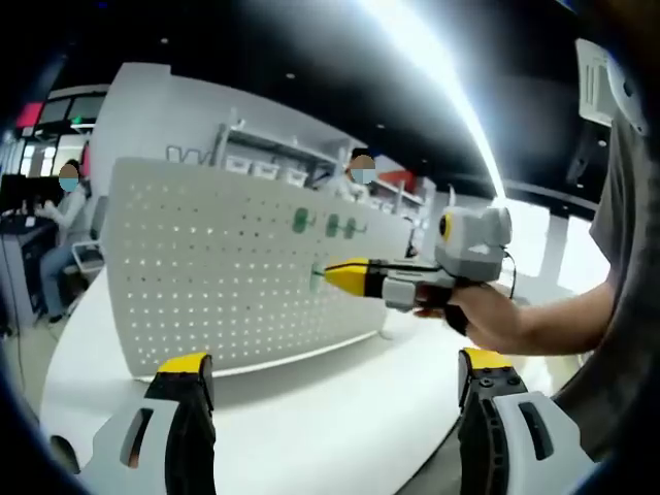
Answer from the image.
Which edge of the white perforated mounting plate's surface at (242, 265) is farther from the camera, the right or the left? right
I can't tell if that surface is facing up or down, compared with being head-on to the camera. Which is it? down
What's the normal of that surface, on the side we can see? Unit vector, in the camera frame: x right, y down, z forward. [0.64, 0.24, -0.73]
